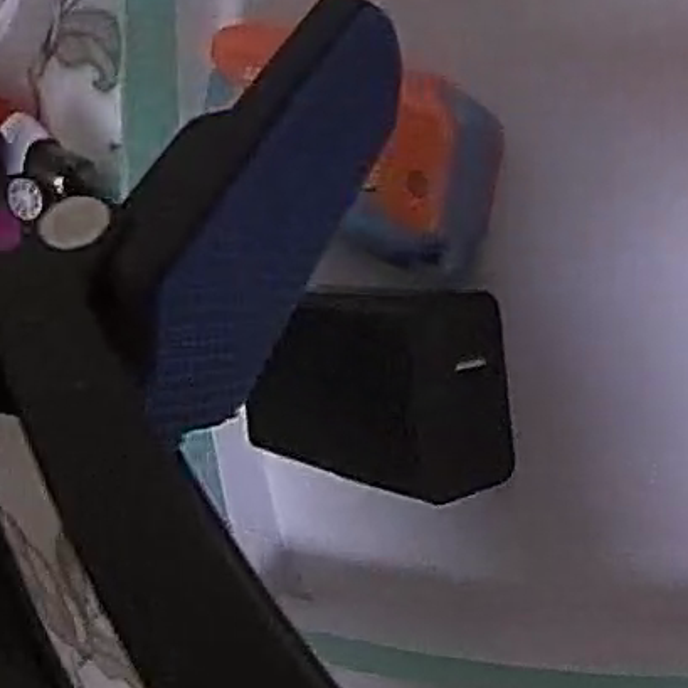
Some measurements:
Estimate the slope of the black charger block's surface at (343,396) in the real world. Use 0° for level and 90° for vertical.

6°

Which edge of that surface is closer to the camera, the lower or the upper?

Upper

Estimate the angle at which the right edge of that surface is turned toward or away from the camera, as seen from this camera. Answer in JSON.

{"direction": "toward", "degrees": 45}

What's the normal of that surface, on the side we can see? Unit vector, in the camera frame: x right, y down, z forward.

(-0.70, 0.09, -0.71)

